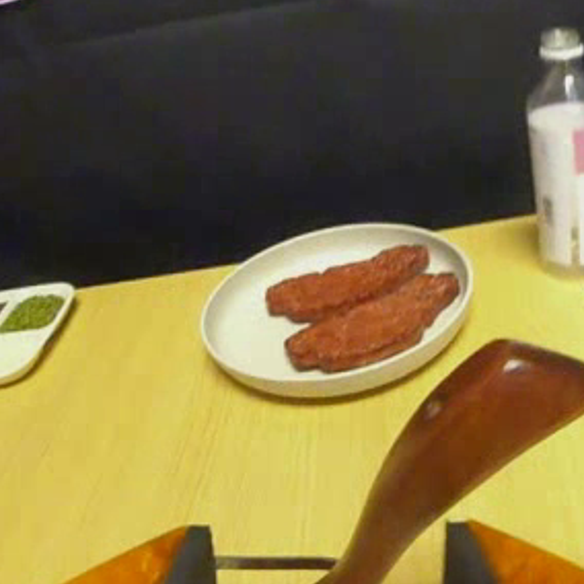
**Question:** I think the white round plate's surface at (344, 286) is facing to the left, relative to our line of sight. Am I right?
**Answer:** yes

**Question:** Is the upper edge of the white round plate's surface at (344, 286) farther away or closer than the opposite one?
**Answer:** farther away

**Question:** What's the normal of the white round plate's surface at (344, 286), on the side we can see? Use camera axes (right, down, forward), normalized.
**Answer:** [-0.33, -0.79, -0.52]

